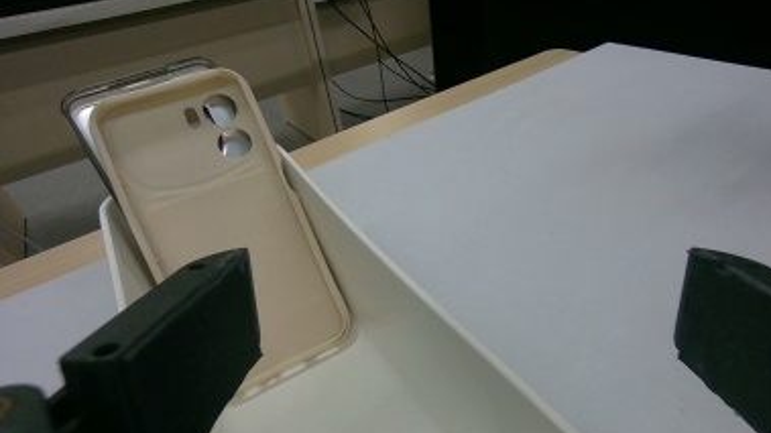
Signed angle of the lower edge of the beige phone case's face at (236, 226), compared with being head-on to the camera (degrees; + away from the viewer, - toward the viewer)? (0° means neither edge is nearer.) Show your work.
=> Normal (right, down, forward): x=0.18, y=-0.13, z=-0.98
Result: -6
